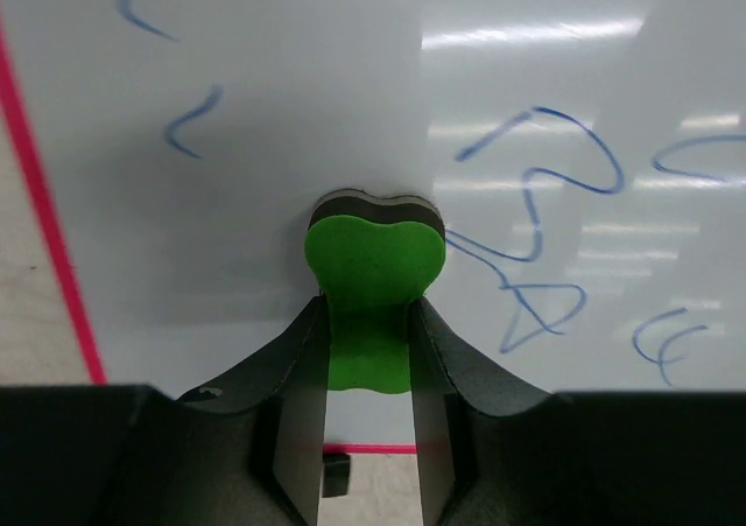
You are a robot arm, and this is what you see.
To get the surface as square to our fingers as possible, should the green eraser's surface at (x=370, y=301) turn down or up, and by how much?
Turn it 21° down.
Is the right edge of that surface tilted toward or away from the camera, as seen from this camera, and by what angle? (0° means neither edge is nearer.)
1° away from the camera.
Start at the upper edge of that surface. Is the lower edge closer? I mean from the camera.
No.
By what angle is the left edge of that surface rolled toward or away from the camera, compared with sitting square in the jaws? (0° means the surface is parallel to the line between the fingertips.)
2° toward the camera.
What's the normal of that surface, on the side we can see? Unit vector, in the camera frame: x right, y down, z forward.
x=0.02, y=0.51, z=-0.86
